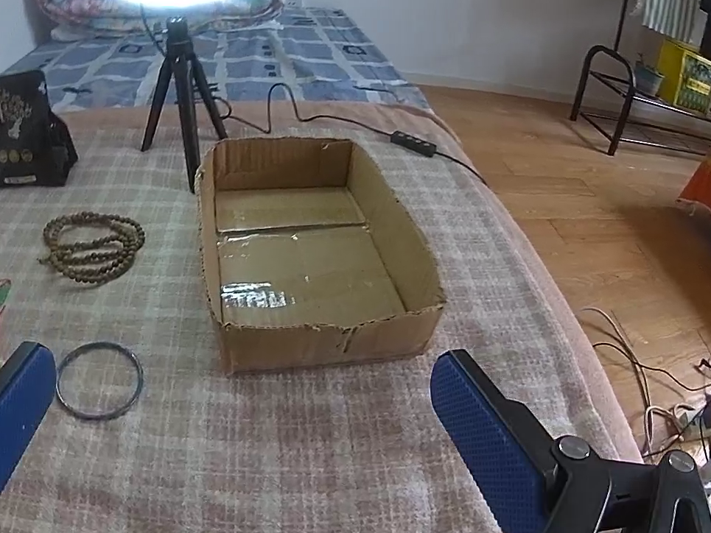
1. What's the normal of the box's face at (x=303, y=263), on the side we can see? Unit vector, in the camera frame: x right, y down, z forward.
x=0.14, y=-0.74, z=-0.66
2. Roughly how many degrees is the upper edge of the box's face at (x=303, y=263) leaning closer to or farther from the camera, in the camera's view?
48 degrees farther from the camera
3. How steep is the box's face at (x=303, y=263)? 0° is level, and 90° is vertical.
1 degree
